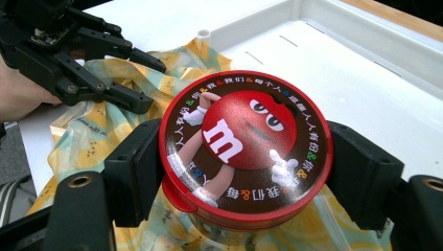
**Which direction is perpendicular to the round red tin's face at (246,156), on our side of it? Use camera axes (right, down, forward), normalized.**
x=0.02, y=-0.52, z=-0.86

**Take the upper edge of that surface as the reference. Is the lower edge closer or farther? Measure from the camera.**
Closer

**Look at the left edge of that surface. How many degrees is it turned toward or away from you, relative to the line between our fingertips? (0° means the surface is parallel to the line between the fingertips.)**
0 degrees

